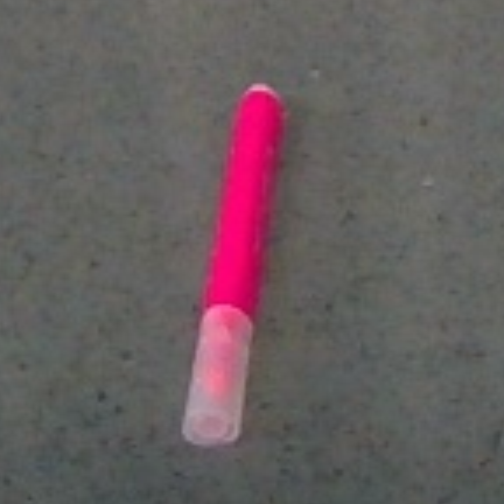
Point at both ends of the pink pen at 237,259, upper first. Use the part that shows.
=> 263,85 and 208,446
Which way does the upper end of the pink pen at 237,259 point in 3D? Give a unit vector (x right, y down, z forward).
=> (0.10, -0.74, 0.66)
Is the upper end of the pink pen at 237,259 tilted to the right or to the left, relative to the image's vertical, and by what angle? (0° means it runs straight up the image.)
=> Right by 9°.
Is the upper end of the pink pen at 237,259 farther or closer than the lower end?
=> Farther.
